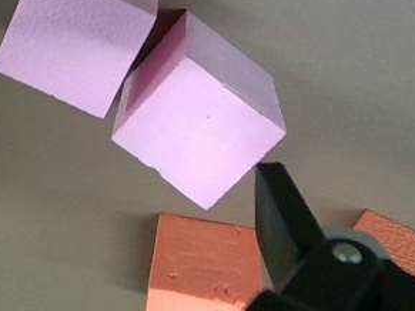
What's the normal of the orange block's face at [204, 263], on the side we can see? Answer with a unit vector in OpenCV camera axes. x=0.17, y=-0.80, z=-0.57
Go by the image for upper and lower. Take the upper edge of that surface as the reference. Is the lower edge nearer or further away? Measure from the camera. Nearer
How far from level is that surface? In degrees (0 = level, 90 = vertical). 90°
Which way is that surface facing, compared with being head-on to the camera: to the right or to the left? To the right
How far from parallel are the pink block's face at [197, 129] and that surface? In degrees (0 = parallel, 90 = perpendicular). 89°
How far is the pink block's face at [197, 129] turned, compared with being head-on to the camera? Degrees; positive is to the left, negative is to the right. 1
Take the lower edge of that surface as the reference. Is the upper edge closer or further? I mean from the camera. Closer
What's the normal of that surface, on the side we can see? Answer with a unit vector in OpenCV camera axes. x=0.00, y=0.57, z=-0.82
